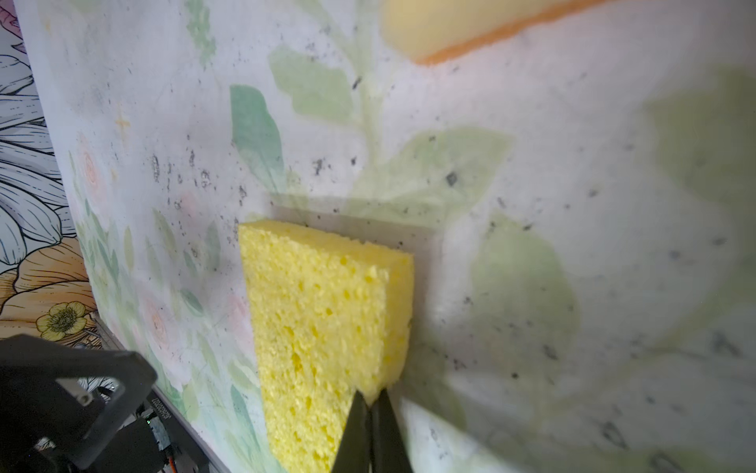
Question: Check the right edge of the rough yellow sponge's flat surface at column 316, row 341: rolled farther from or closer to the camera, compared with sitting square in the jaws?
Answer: closer to the camera

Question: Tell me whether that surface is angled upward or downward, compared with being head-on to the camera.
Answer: downward

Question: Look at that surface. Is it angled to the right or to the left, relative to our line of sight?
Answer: to the left

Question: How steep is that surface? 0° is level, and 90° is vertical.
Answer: 3°

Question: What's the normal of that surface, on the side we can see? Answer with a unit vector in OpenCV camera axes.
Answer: (-0.58, 0.18, -0.79)

